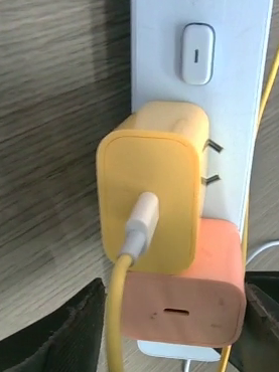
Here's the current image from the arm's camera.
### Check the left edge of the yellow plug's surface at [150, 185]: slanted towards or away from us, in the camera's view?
Away.

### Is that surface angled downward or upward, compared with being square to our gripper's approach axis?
Up.

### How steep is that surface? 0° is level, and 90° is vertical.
50°.

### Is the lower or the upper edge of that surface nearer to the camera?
Upper.

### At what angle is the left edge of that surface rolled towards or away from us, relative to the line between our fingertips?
5° away.

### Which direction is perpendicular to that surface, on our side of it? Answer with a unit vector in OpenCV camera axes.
[-0.18, 0.31, -0.93]

